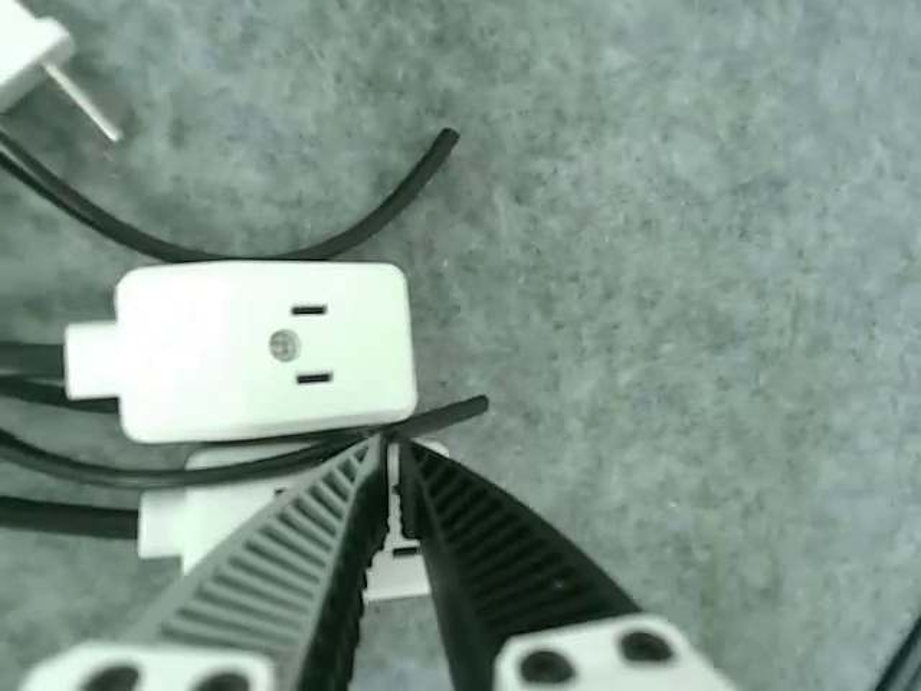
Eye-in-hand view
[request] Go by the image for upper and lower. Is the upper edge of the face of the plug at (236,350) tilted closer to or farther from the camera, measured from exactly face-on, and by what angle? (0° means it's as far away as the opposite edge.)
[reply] farther by 2 deg
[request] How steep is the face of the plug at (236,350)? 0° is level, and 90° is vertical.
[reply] 7 deg
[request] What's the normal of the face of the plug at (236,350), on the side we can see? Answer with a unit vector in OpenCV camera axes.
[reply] [0.42, -0.04, -0.91]
